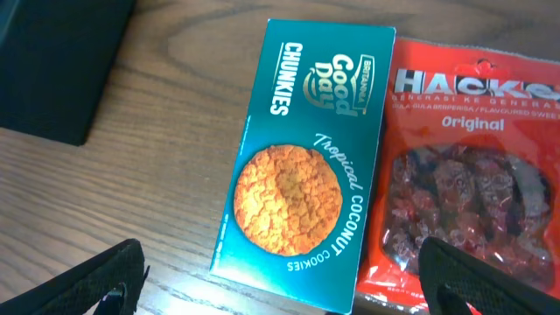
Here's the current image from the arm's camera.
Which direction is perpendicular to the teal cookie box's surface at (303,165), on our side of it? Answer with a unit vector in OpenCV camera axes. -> (-0.18, -0.19, -0.97)
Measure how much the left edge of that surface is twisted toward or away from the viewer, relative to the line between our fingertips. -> 10 degrees away from the viewer
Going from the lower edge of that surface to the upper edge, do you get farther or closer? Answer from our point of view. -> farther
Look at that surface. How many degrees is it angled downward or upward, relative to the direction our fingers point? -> 36 degrees upward
